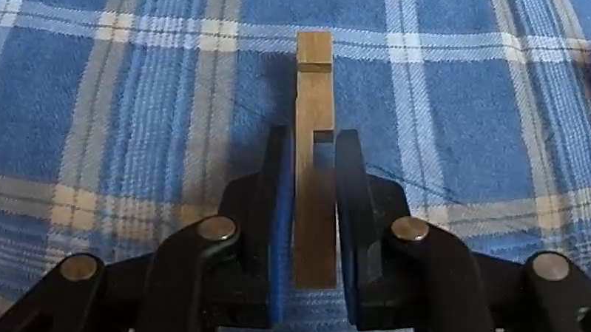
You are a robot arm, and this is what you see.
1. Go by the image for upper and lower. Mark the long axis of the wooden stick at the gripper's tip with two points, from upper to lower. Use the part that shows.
(x=312, y=31) and (x=313, y=288)
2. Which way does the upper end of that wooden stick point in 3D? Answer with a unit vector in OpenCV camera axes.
x=0.02, y=-0.93, z=0.38
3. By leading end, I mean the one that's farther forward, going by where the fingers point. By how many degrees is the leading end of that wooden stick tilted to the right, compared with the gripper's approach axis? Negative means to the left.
0
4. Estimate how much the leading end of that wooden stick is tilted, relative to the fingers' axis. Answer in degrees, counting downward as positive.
-35
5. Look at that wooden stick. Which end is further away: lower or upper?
The upper end
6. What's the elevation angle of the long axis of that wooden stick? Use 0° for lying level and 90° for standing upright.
4 degrees
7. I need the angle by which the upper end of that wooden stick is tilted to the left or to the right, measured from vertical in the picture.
0 degrees
